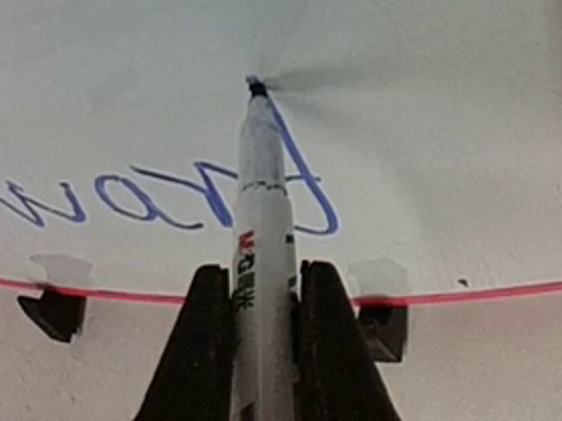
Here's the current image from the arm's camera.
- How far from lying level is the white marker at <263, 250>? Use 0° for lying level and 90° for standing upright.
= 37°
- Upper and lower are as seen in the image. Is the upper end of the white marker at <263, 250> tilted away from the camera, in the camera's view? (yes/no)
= yes
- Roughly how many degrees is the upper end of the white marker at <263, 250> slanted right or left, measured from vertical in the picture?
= 1° left
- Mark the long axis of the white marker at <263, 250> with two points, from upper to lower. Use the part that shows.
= <261, 81> and <266, 420>
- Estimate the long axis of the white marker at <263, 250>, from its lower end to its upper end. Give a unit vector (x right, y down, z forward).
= x=-0.03, y=-0.60, z=0.80
